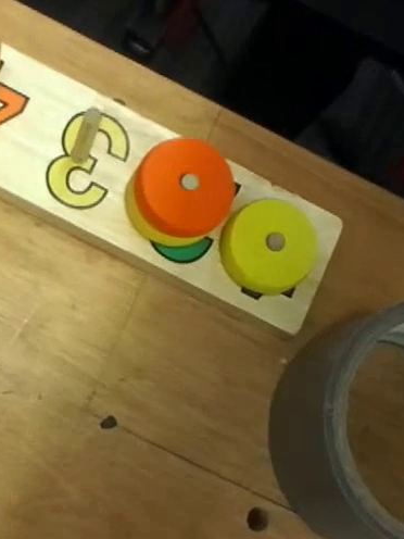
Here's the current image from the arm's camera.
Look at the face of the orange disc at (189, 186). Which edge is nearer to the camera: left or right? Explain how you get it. Normal (right, down, forward): [0.32, -0.20, -0.93]
Result: Left.
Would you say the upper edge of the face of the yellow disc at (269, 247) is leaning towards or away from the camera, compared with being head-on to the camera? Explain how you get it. Normal (right, down, forward): [0.33, -0.25, -0.91]
Result: Away.
